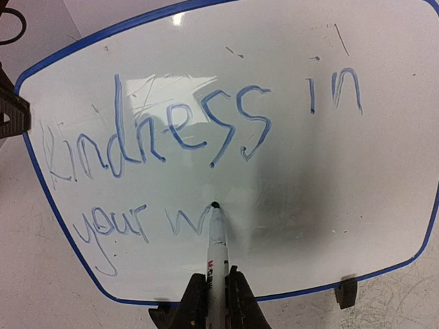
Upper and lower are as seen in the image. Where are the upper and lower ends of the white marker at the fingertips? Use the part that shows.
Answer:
x=217, y=202 and x=216, y=328
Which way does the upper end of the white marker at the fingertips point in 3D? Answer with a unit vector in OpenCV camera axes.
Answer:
(-0.01, -0.34, 0.94)
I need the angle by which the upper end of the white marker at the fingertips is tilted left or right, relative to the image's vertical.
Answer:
0 deg
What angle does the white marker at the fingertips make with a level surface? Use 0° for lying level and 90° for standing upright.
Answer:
34 deg
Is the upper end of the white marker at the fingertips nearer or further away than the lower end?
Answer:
further away
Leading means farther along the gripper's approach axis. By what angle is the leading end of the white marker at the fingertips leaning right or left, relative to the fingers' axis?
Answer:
right by 1 deg
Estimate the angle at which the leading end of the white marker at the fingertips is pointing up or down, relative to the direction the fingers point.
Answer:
down by 7 deg
